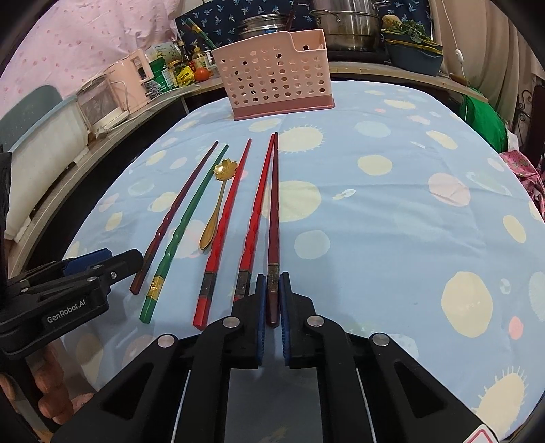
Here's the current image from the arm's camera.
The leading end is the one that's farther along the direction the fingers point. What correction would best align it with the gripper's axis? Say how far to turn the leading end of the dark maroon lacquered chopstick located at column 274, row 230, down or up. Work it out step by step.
Ends: upper column 276, row 132; lower column 272, row 327
Axis, lower to upper (right, down, forward): x=0.02, y=-0.73, z=0.68
Fingers: x=0.00, y=-0.22, z=0.98
Result: turn it 34° down
